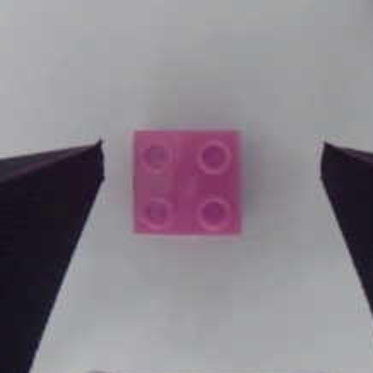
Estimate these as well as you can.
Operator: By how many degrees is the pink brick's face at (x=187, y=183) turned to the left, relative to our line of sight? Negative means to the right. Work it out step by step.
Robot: Normal (right, down, forward): (-0.07, 0.03, -1.00)
Result: 4
